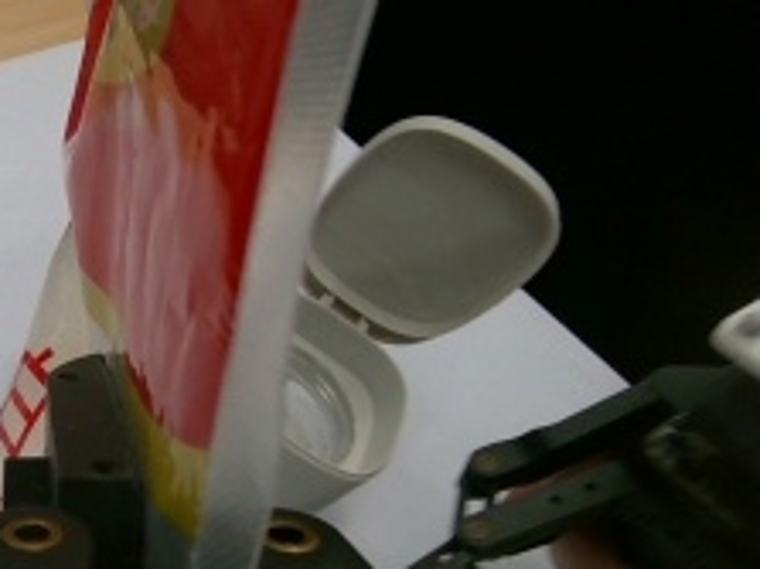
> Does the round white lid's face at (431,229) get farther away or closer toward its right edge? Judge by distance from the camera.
Closer.
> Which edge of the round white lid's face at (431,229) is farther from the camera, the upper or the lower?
Lower.
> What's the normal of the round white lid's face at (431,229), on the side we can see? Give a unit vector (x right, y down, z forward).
(-0.20, 0.53, -0.83)
